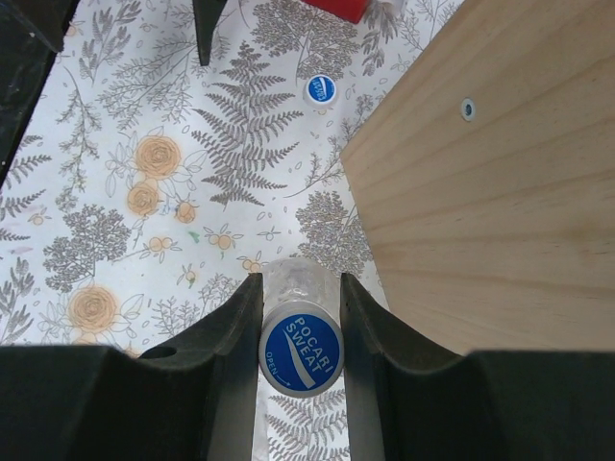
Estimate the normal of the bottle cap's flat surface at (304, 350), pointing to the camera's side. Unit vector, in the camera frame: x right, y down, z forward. (0.17, -0.17, -0.97)
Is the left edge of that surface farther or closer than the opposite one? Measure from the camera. closer
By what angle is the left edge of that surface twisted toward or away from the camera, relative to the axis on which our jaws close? 10° toward
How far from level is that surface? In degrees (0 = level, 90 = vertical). 7°
